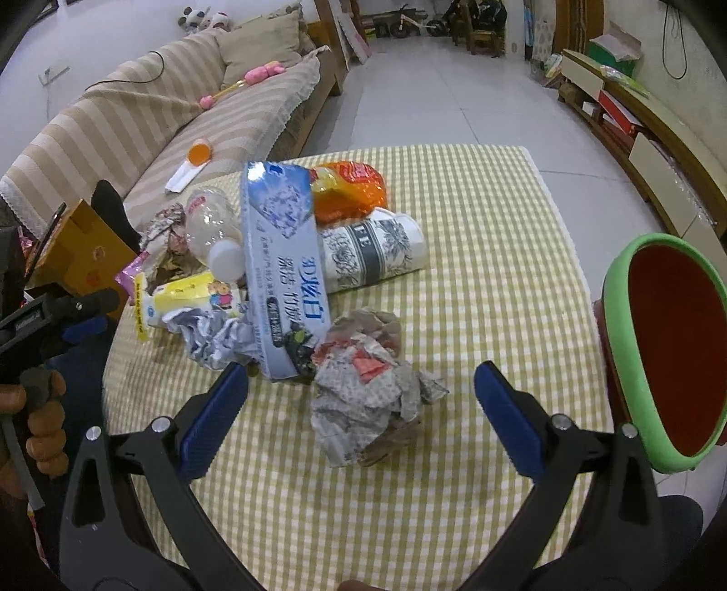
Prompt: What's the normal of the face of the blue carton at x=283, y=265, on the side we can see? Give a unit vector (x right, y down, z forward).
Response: x=0.43, y=-0.16, z=-0.89

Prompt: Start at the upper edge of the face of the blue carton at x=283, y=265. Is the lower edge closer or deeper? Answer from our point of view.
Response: closer

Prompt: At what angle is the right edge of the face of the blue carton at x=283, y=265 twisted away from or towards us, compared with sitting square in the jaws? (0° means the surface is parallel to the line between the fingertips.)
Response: away by 25°

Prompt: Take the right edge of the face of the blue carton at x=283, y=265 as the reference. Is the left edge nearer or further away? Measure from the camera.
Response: nearer

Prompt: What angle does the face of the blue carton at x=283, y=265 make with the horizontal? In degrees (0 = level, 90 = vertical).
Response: 41°

